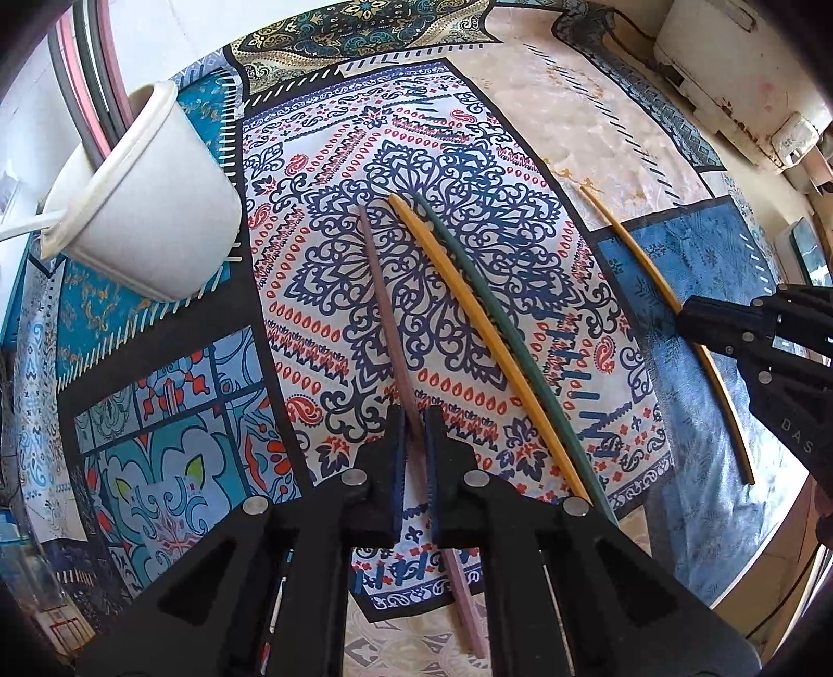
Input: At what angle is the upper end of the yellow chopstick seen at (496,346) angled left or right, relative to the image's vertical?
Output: left by 32°
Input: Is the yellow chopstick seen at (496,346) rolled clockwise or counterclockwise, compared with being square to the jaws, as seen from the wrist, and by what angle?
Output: counterclockwise by 34°
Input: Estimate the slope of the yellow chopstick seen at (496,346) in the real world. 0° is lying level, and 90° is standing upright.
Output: 0°
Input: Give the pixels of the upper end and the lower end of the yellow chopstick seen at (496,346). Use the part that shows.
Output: (393,193) and (586,505)
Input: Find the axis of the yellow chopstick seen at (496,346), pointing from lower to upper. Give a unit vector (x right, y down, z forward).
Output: (-0.50, -0.84, 0.20)
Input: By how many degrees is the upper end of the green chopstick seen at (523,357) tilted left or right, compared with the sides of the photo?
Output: left by 30°
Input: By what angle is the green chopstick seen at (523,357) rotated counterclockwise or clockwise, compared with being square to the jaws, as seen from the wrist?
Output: counterclockwise by 33°
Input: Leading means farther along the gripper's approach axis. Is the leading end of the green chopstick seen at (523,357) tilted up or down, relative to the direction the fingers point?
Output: up
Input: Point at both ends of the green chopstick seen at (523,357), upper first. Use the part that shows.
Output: (415,194) and (611,528)
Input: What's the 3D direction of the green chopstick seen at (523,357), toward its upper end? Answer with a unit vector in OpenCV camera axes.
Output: (-0.48, -0.85, 0.21)
